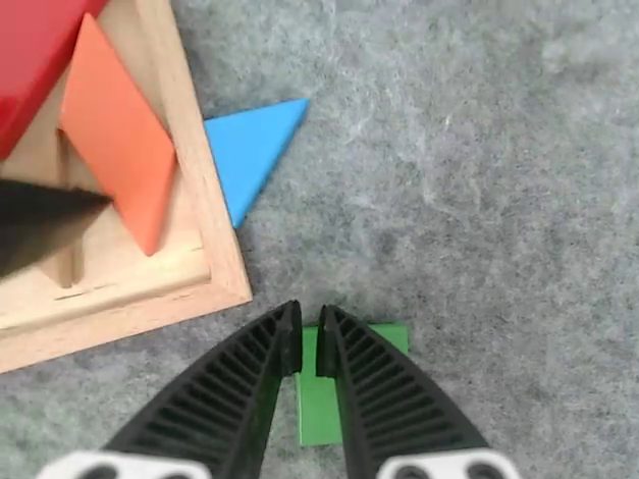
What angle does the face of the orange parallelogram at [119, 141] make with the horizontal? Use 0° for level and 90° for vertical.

6 degrees.

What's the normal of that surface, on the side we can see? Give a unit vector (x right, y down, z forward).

x=0.17, y=0.03, z=-0.99

